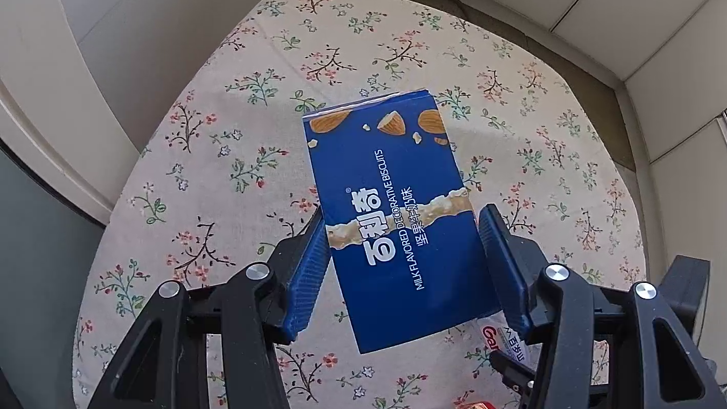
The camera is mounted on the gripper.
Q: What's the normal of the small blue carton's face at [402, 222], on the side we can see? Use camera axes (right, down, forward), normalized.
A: [-0.06, -0.19, -0.98]
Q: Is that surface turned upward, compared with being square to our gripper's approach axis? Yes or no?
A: yes
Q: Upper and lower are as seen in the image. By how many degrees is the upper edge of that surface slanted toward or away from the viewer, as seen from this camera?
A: away from the viewer by 8°
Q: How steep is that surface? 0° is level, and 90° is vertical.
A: 17°
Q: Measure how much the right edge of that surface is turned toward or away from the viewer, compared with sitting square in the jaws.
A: away from the viewer by 4°
